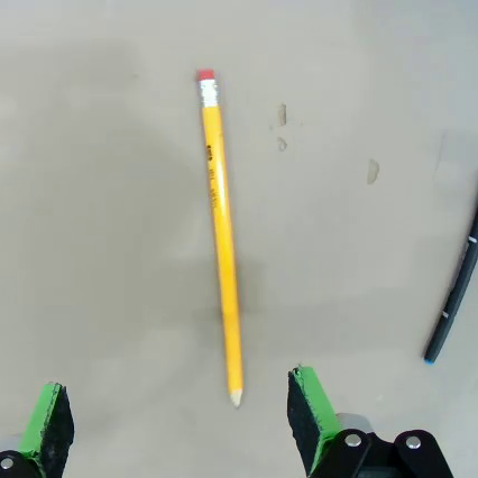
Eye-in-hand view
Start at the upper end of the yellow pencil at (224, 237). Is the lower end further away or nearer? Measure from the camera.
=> Further away.
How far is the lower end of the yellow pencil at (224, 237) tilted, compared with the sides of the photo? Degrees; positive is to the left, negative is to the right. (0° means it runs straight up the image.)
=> -5
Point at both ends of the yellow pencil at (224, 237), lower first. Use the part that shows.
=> (235, 406) and (204, 69)
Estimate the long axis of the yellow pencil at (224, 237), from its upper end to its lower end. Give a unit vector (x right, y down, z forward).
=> [0.07, 0.96, 0.28]
